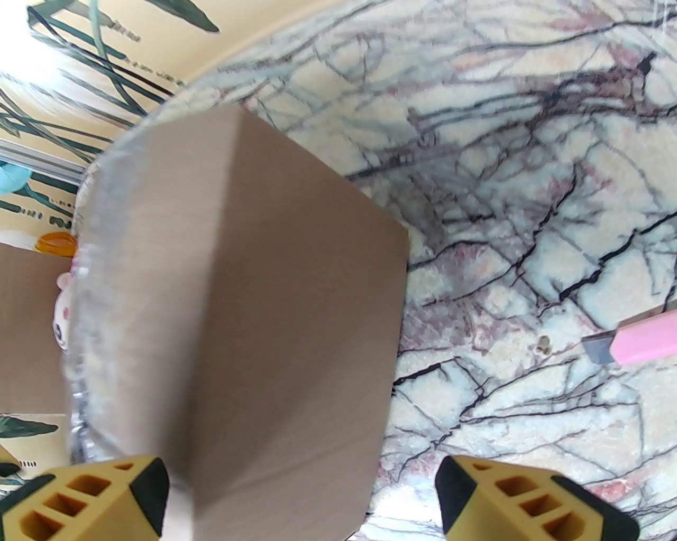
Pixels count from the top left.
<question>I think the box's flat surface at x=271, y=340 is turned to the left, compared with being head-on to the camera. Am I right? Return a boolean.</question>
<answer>False</answer>
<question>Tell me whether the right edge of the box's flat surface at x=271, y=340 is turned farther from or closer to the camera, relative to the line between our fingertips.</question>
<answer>Farther from the camera.</answer>
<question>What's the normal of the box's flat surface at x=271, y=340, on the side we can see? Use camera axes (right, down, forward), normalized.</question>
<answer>[0.85, 0.06, -0.52]</answer>
